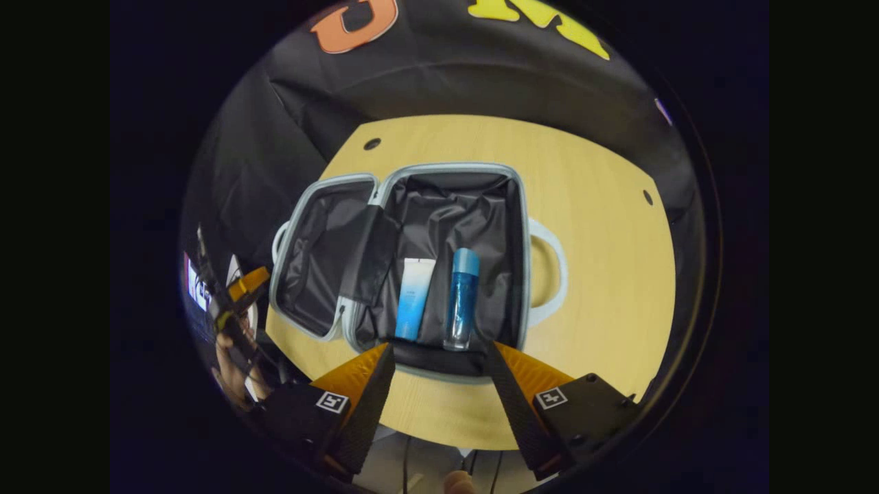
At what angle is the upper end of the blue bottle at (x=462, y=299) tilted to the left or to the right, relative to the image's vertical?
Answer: 6° right
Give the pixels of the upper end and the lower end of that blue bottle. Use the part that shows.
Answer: (x=467, y=248) and (x=456, y=350)
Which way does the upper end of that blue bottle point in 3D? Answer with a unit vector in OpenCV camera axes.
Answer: x=0.10, y=-0.96, z=0.28
